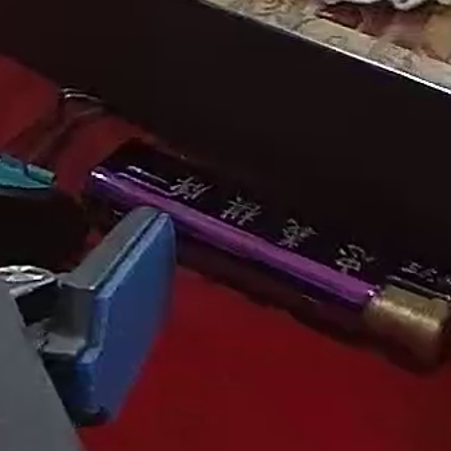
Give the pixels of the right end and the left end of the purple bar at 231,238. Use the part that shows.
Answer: 372,302 and 92,171
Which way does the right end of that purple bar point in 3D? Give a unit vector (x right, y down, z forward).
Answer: x=0.81, y=0.38, z=-0.45
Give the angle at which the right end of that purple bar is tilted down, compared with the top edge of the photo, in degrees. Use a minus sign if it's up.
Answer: 25
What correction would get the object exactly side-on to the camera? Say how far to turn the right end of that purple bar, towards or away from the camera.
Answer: Turn it 26° away from the camera
